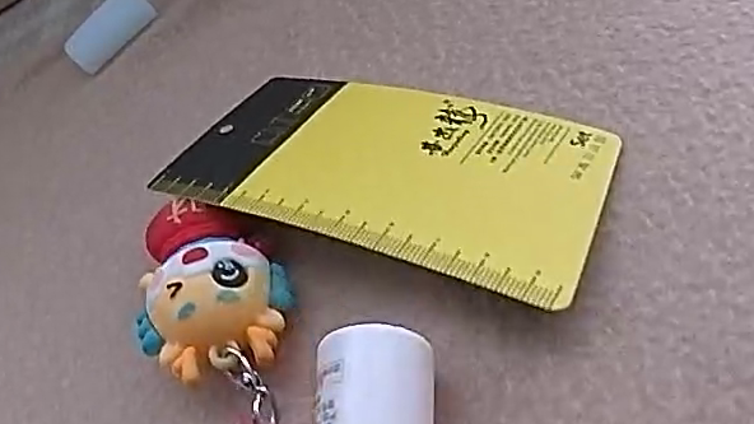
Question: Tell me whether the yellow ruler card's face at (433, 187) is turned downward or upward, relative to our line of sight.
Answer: Upward.

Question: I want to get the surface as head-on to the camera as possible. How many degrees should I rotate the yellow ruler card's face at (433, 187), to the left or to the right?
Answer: Turn it to the right by 12°.

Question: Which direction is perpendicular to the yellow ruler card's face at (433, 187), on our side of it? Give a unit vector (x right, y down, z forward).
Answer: (-0.20, -0.70, -0.69)

